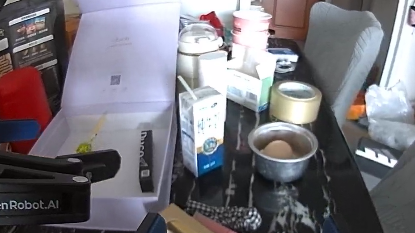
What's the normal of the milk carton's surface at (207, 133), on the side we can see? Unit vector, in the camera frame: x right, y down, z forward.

x=0.55, y=0.41, z=-0.73

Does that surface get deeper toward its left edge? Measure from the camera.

No.

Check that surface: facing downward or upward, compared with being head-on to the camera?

Downward.

